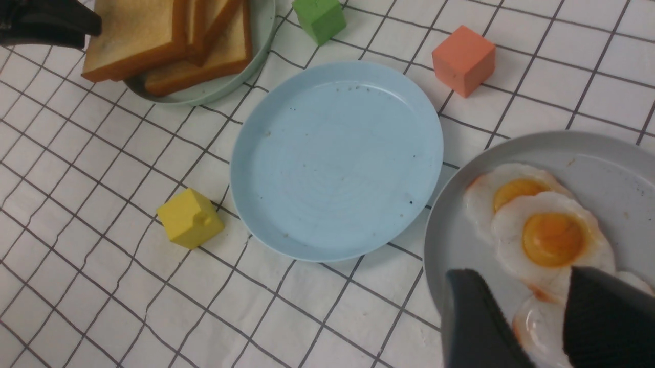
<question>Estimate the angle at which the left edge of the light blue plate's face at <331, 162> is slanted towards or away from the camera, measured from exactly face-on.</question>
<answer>19° away</answer>
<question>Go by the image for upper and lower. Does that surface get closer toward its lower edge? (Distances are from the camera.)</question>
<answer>Yes</answer>
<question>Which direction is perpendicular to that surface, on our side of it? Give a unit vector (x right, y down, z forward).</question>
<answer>x=-0.31, y=-0.36, z=-0.88</answer>
